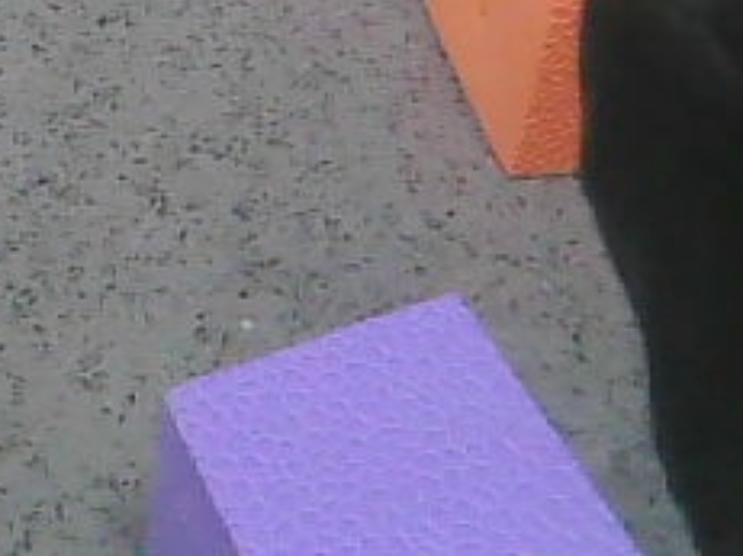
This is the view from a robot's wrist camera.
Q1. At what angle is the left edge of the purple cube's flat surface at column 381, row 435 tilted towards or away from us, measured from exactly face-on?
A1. 10° towards

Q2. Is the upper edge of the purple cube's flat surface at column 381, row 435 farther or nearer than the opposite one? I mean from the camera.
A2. Farther

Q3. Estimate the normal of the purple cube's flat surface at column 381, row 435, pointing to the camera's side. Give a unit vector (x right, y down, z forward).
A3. [0.15, -0.62, -0.77]

